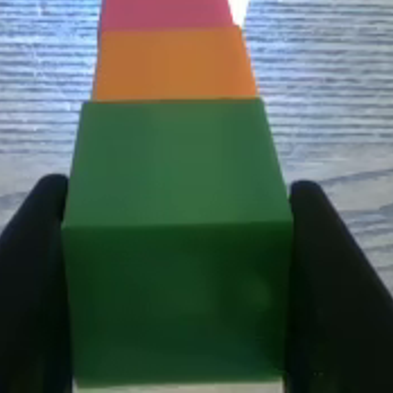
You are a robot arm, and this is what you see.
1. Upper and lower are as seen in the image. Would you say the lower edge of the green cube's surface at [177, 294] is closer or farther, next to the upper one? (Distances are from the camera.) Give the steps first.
Normal (right, down, forward): (0.05, 0.45, -0.89)
Result: farther
